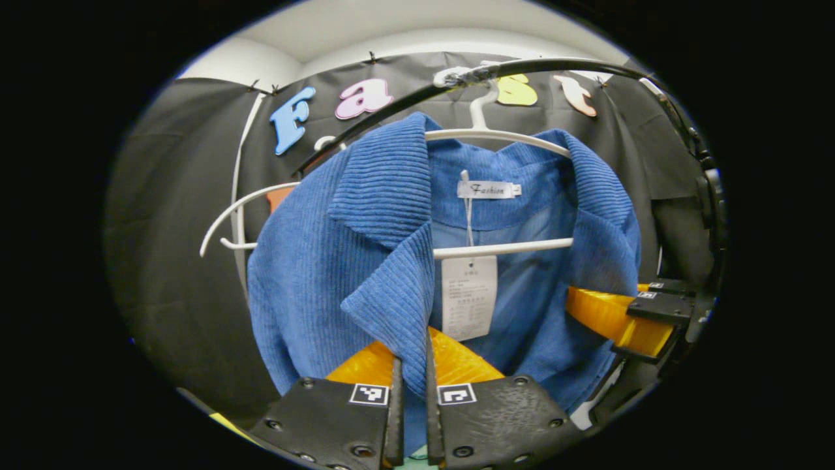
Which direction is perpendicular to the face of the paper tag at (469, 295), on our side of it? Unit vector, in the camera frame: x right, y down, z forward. (0.06, 0.01, -1.00)
